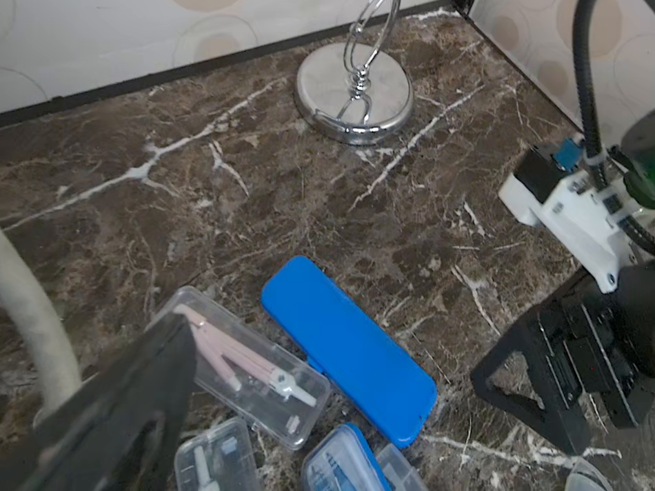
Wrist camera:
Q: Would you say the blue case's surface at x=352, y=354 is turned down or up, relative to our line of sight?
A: Up
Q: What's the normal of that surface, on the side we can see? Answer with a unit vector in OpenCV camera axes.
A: (0.11, -0.44, -0.89)
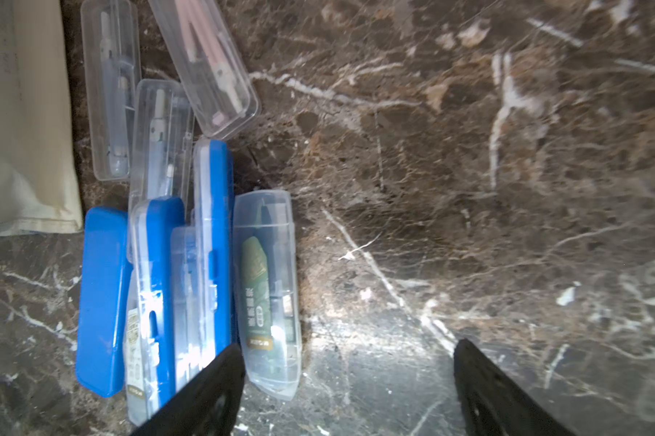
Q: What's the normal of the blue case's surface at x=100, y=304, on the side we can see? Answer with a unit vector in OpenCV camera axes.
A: (-0.31, 0.06, -0.95)
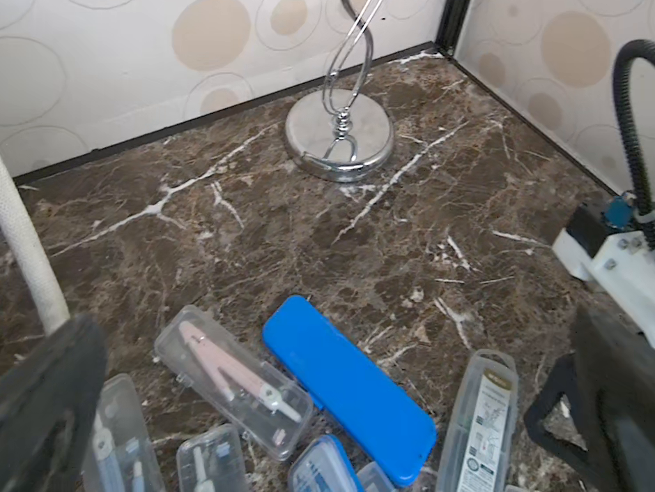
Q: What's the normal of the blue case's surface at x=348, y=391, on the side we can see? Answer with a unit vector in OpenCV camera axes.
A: (0.08, -0.54, -0.83)
